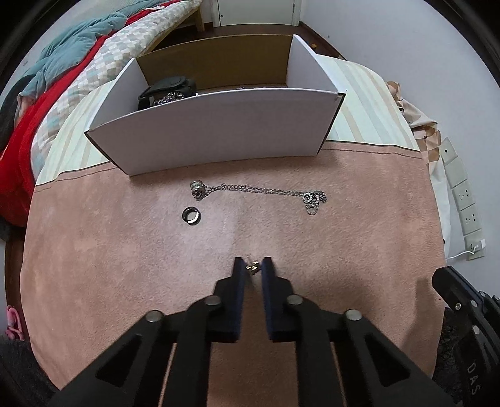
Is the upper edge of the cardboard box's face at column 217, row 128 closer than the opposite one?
Yes
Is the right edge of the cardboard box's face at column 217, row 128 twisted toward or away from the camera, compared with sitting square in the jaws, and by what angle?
6° away
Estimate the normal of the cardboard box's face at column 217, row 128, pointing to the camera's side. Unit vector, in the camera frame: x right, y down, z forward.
(0.10, 0.93, -0.36)
